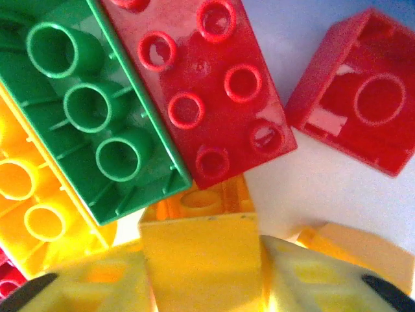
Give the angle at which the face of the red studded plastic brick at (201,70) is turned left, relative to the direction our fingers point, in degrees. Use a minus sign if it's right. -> 0
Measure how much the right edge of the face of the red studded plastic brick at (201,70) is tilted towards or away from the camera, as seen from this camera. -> towards by 2 deg
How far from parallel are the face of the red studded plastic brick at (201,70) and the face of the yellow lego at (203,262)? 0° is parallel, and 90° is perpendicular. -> 3 deg
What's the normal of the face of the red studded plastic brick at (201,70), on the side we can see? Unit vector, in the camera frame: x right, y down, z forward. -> x=-0.01, y=0.30, z=-0.95
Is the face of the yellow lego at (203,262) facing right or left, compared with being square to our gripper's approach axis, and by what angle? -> left by 1 deg
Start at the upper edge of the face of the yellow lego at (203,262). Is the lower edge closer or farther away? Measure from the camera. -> farther away
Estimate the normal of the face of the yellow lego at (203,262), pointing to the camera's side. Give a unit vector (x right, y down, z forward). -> x=-0.02, y=0.26, z=-0.97
